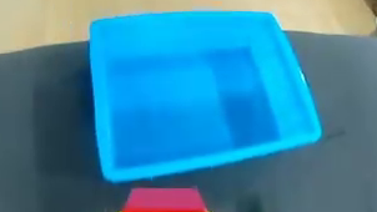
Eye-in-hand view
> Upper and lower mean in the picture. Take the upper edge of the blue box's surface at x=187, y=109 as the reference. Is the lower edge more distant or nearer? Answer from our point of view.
nearer
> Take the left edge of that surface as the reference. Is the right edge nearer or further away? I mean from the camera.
further away
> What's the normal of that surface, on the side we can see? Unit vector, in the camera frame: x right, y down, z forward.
x=0.21, y=-0.36, z=-0.91
